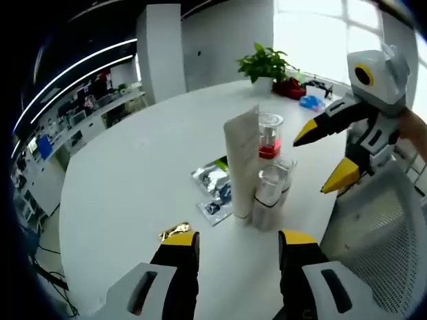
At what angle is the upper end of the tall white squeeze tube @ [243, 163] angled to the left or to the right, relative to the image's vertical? 1 deg right
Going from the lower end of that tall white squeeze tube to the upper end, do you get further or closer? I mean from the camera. closer
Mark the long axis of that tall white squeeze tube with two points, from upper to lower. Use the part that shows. [243, 105] and [241, 221]
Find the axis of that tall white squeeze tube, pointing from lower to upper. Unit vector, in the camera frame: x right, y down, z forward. (-0.11, -0.81, -0.57)
